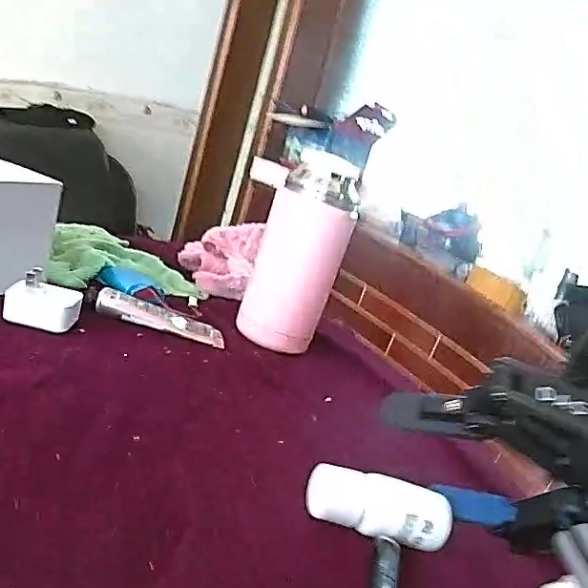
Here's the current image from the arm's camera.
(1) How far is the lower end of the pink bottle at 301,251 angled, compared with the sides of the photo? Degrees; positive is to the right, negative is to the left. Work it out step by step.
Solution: Ends: lower 268,348; upper 331,155
Result: -18
